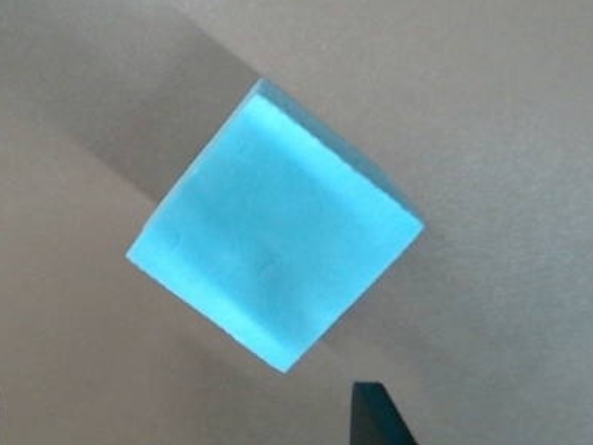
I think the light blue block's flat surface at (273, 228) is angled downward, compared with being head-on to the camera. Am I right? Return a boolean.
True
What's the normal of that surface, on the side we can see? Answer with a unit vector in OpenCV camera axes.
x=0.05, y=0.30, z=-0.95
